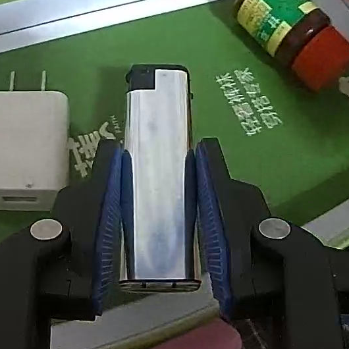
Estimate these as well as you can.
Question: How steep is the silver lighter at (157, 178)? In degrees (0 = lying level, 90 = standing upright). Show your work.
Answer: Ends: lower (158, 292); upper (156, 64)
Axis, upper to lower (right, down, forward): [0.03, 0.94, -0.33]
Up: [0.14, -0.37, -0.92]
Result: 2 deg

